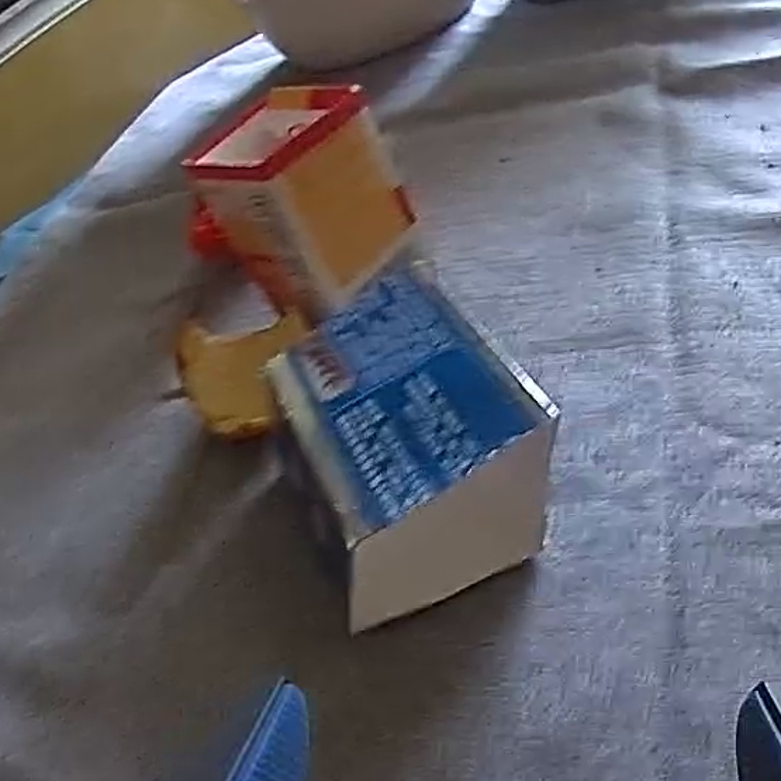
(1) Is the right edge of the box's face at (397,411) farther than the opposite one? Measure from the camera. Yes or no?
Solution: No.
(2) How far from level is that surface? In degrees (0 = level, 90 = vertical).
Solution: 1 deg.
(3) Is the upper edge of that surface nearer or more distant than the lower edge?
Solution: More distant.
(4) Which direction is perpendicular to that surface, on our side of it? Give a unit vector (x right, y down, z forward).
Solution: [-0.37, -0.69, -0.63]
